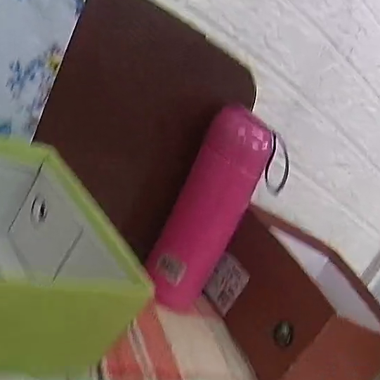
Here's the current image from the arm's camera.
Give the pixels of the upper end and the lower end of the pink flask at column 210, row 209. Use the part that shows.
column 251, row 111 and column 160, row 304
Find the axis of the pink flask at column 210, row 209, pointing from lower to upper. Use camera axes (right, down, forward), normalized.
[0.45, -0.88, -0.16]
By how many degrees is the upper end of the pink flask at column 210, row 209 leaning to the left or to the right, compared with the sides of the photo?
25° right.
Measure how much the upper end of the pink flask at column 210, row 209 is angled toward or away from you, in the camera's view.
10° toward.
